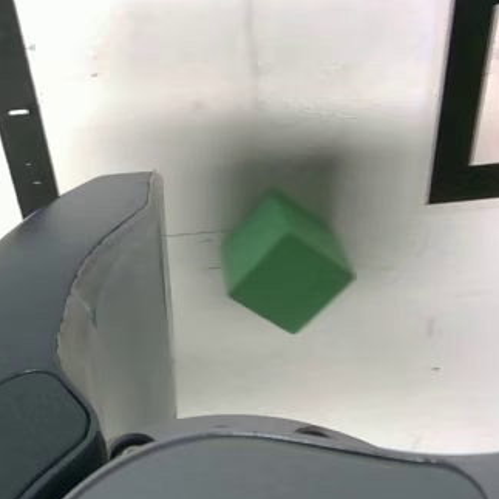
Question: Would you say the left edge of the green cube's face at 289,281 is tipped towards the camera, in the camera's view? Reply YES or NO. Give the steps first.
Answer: Normal (right, down, forward): (0.12, 0.52, -0.85)
Result: YES

